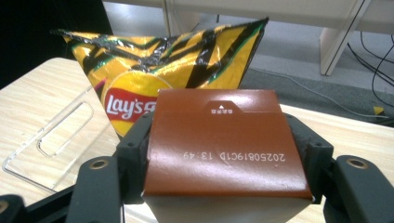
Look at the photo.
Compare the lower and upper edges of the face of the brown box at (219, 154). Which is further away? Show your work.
Normal (right, down, forward): [0.01, -0.68, -0.73]
Result: upper
